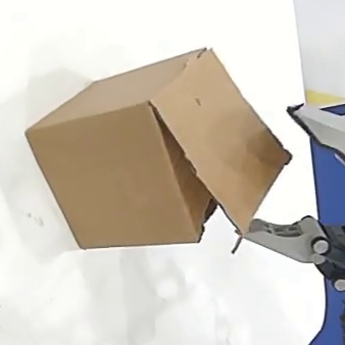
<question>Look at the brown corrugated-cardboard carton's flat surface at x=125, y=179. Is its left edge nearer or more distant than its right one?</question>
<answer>More distant</answer>
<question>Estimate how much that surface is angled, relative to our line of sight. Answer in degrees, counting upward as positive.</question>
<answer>-30</answer>
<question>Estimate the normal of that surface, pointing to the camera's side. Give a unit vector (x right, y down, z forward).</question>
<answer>x=-0.36, y=0.44, z=-0.82</answer>
